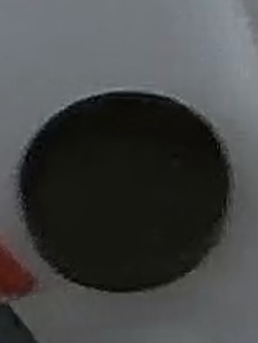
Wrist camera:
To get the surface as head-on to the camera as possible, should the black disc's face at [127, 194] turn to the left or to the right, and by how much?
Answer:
Turn it 2° to the right
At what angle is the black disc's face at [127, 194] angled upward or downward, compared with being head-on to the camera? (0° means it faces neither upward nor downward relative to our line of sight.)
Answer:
27° upward
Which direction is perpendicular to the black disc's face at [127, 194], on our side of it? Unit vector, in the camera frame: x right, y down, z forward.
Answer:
(-0.04, -0.47, -0.88)
